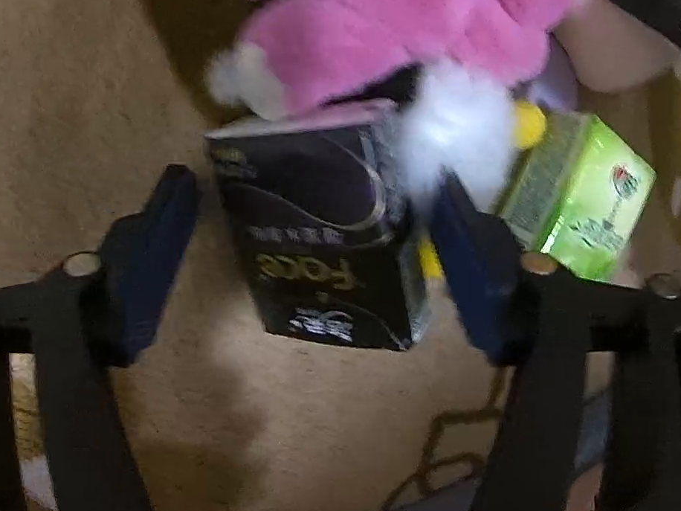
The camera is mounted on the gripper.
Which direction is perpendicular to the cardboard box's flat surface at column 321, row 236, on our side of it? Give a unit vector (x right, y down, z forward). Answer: (-0.33, 0.54, -0.78)
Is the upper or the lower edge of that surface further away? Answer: lower
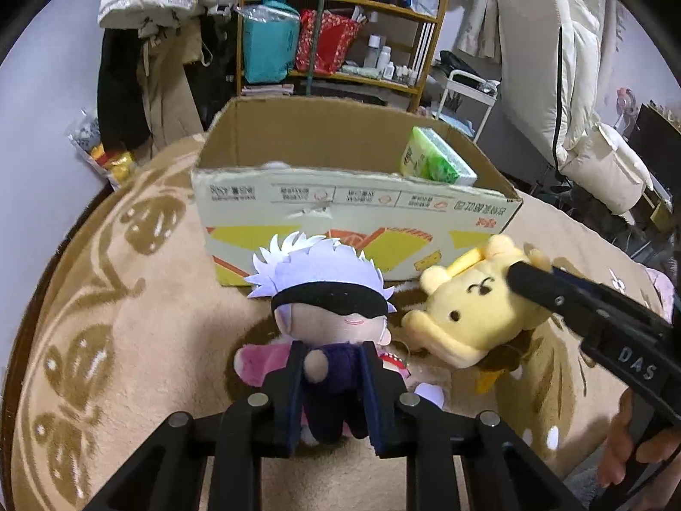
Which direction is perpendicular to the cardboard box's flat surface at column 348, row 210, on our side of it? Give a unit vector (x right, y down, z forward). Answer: (0.16, 0.79, -0.60)
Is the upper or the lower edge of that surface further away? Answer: lower
